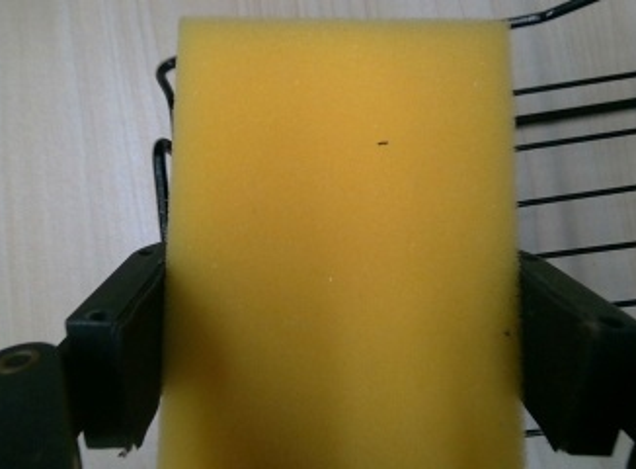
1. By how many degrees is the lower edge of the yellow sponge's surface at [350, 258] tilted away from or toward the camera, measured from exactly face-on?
1 deg toward the camera.
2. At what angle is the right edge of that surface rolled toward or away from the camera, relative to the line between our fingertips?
1 deg toward the camera.
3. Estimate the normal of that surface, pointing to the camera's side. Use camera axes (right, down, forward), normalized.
x=0.07, y=-0.08, z=-0.99
